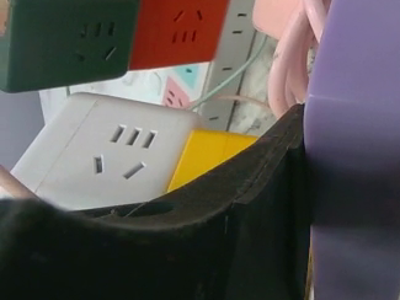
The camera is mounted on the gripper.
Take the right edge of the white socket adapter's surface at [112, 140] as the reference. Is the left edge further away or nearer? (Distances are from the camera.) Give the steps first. Normal (right, down, forward): [-0.13, -0.49, -0.86]
Result: Further away
